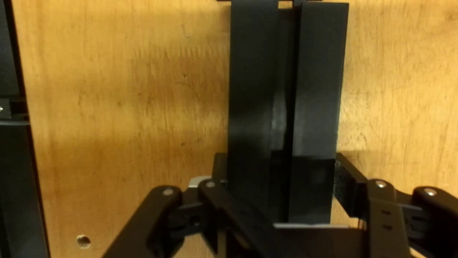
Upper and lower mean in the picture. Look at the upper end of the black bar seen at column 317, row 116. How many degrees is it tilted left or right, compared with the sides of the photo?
right by 5 degrees

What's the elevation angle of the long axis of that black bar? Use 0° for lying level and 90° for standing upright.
0 degrees

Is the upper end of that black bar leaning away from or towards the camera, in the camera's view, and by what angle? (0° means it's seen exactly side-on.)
towards by 6 degrees

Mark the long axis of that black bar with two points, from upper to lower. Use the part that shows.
column 327, row 0 and column 308, row 224

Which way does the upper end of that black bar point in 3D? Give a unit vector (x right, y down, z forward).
x=0.03, y=-0.99, z=-0.16

